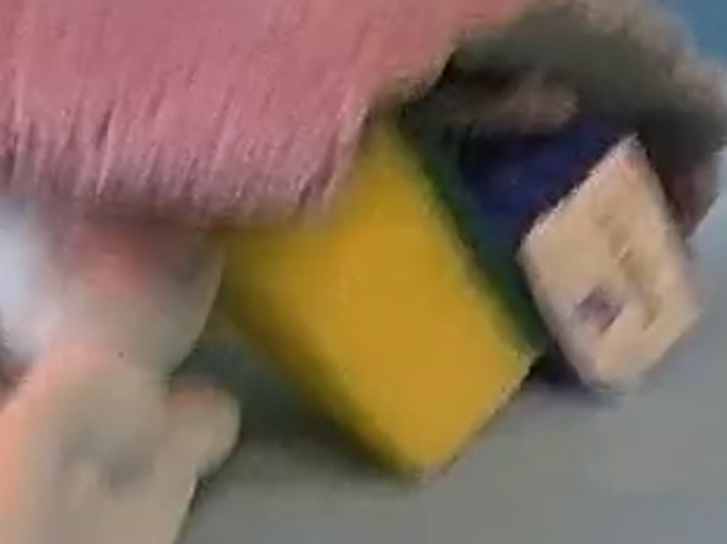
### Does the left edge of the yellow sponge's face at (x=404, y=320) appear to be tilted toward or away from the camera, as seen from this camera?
Toward.

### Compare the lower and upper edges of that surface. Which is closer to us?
Upper.

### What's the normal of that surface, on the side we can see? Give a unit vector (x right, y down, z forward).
x=0.54, y=0.40, z=-0.74

